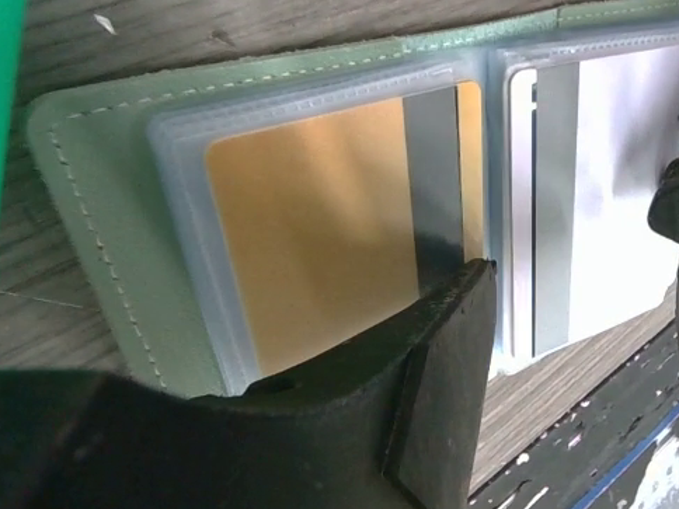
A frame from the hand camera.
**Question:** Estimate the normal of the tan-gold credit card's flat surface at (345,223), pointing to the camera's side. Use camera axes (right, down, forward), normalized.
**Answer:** [0.42, 0.45, -0.79]

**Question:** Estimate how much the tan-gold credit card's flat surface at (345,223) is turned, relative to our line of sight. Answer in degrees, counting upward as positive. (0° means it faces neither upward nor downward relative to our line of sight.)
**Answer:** -27

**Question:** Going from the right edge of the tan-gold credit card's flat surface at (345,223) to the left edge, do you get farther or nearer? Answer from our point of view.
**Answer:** Nearer

